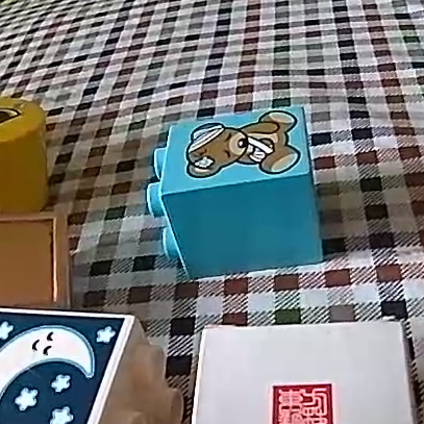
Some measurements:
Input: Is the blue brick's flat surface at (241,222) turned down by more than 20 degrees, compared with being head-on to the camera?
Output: yes
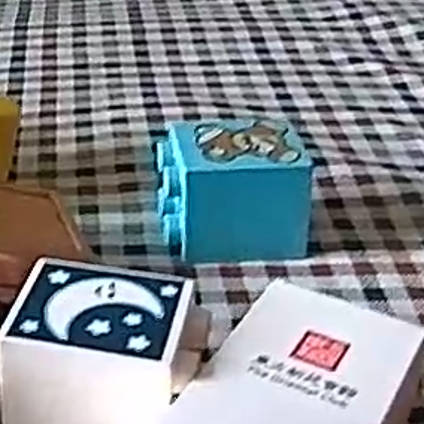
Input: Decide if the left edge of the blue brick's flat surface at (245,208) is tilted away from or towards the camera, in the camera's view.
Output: towards
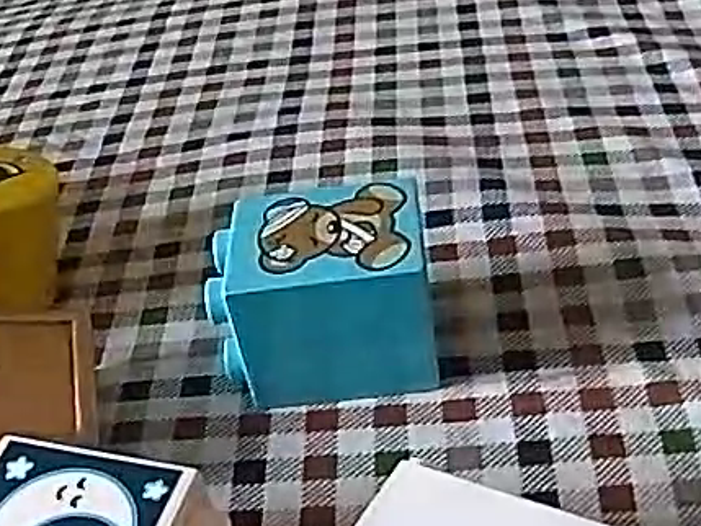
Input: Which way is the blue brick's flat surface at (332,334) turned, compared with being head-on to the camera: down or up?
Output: down
